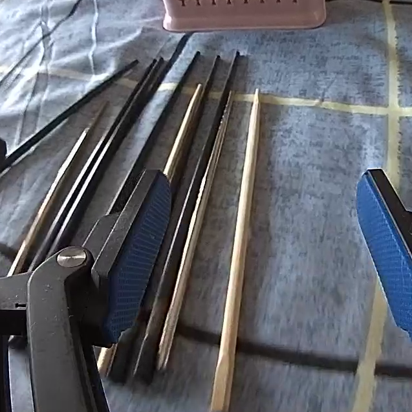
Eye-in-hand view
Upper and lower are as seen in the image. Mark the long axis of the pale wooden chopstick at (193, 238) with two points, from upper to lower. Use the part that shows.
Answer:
(229, 104) and (159, 369)
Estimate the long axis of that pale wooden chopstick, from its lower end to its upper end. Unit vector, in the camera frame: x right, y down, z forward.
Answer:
(0.21, -0.81, 0.54)
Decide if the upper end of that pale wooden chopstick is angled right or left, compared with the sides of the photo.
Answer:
right
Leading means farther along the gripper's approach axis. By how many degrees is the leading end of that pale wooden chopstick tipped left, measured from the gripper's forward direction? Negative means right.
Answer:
-8
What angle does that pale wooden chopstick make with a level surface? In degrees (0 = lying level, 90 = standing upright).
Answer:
1°
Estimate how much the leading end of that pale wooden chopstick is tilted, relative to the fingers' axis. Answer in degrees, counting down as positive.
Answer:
-22
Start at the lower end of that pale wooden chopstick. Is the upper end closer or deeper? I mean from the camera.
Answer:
deeper
